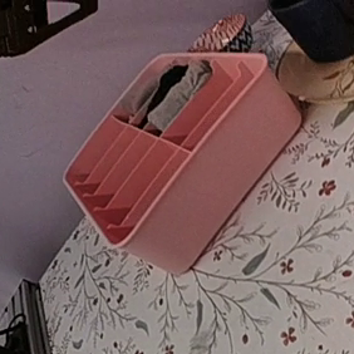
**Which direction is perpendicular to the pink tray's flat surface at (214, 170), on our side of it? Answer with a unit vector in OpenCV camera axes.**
(0.46, 0.27, -0.85)

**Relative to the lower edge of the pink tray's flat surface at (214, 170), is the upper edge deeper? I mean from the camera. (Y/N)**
N

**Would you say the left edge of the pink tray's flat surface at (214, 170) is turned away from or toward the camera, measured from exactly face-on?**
toward

